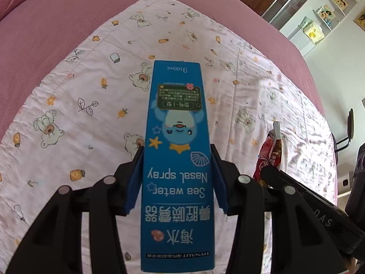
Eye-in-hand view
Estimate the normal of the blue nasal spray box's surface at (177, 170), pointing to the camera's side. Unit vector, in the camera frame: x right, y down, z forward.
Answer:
(0.13, -0.40, -0.91)
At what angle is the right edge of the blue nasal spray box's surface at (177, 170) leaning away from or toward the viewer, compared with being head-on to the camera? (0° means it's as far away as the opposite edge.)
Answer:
6 deg away from the viewer
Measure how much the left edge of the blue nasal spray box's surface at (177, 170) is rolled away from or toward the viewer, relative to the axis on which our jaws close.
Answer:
5 deg toward the viewer
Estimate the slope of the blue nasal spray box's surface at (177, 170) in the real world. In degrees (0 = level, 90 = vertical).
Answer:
16 deg
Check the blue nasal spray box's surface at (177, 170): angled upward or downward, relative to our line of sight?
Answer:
upward
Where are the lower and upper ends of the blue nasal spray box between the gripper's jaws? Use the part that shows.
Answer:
(179, 273) and (176, 60)
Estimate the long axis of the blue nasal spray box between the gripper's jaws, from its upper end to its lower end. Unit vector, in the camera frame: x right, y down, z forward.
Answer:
(0.03, 0.92, -0.40)
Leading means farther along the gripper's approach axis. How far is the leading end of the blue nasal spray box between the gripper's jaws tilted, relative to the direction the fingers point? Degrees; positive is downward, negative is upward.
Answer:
-41
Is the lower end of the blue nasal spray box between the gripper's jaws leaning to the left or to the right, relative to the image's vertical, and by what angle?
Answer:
1 deg to the right
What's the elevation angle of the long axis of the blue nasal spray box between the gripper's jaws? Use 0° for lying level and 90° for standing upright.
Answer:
4 deg
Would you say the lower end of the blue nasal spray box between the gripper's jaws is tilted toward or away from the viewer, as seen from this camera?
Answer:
toward the viewer
